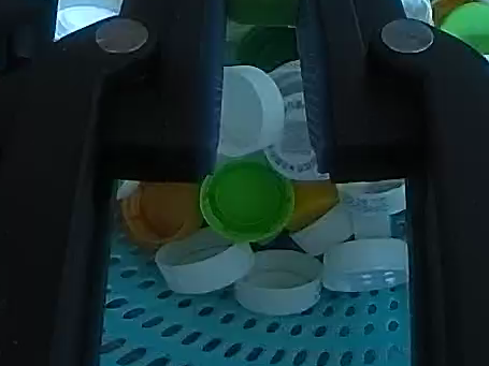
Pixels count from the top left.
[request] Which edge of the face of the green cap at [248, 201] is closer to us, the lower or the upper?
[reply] The upper edge.
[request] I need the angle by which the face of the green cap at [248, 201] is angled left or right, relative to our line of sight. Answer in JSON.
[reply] {"direction": "left", "degrees": 3}
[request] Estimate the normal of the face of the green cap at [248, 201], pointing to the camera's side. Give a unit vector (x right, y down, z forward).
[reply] x=-0.05, y=0.12, z=-0.99
